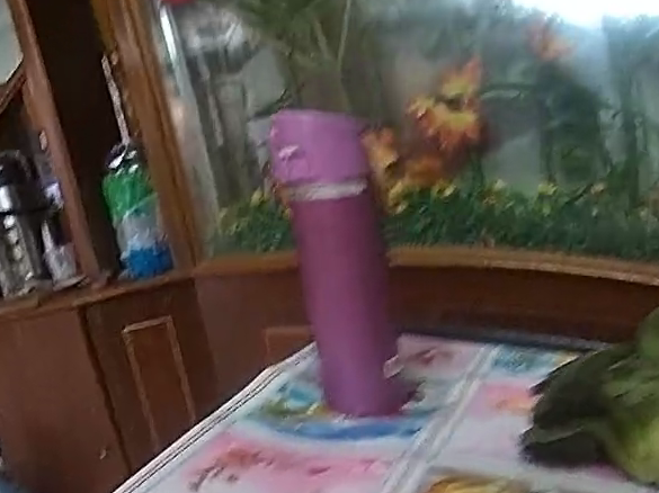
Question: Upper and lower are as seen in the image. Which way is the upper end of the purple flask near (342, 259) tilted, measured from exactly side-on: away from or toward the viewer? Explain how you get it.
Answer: Ends: upper (311, 107); lower (366, 416)
Axis, lower to upper (right, down, forward): [-0.15, -0.98, -0.14]
Result: Toward the viewer

